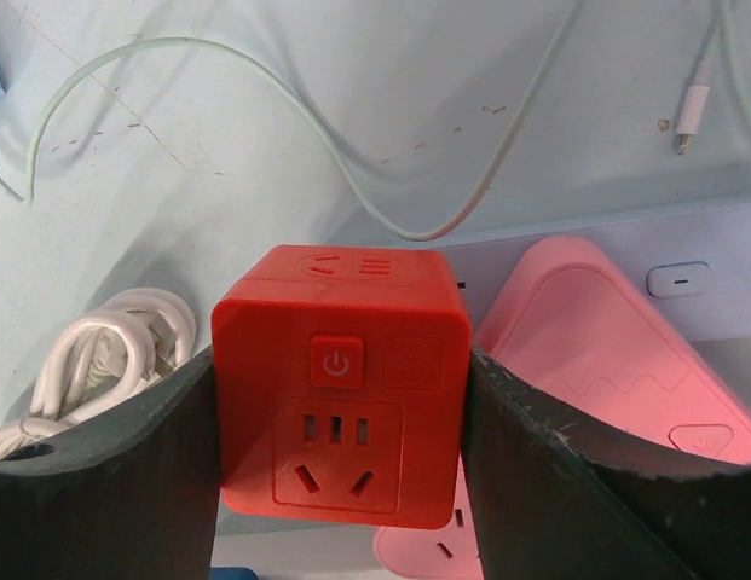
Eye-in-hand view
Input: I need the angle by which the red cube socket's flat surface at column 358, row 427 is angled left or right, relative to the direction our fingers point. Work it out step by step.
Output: Normal (right, down, forward): (-0.05, 0.20, -0.98)
Fingers: (-0.04, -0.77, 0.64)
Result: Left by 8 deg
